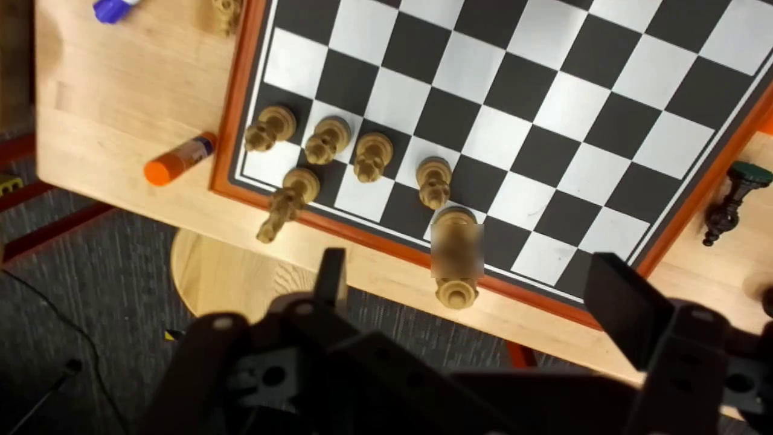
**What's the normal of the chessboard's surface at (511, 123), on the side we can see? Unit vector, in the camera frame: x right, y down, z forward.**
(-0.11, 0.39, -0.91)

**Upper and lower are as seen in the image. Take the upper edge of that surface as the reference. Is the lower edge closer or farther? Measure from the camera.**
Farther.

